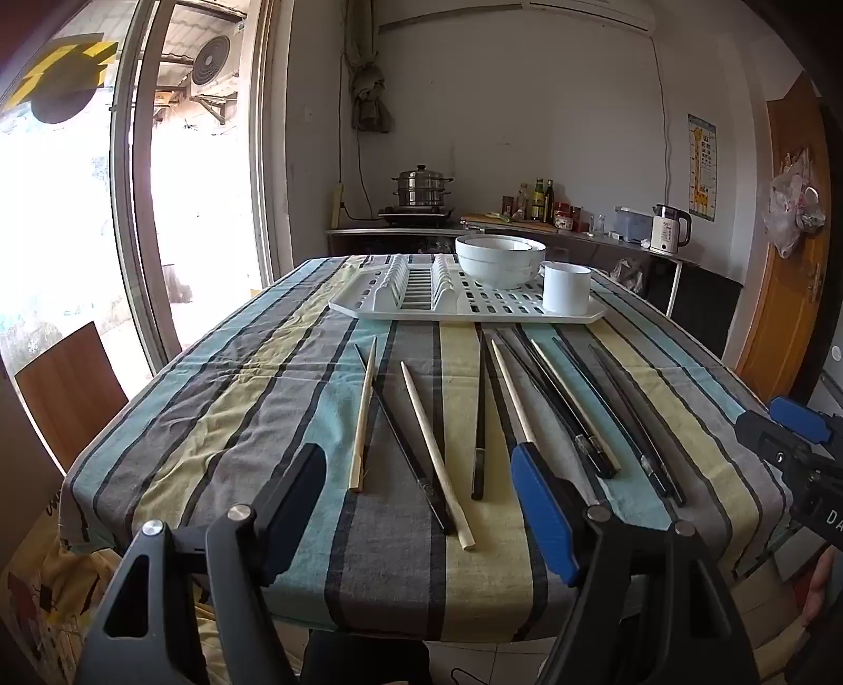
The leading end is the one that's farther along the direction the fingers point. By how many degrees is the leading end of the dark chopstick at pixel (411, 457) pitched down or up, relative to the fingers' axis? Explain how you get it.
Ends: upper (371, 381); lower (453, 533)
Axis, lower to upper (right, down, forward): x=-0.37, y=-0.38, z=0.85
Fingers: x=-0.03, y=-0.21, z=0.98
Result: up by 12 degrees
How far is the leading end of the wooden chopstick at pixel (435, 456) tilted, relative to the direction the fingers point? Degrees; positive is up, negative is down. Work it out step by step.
Ends: upper (402, 361); lower (470, 549)
Axis, lower to upper (right, down, forward): x=-0.22, y=-0.43, z=0.87
Fingers: x=-0.03, y=-0.21, z=0.98
Result: 14
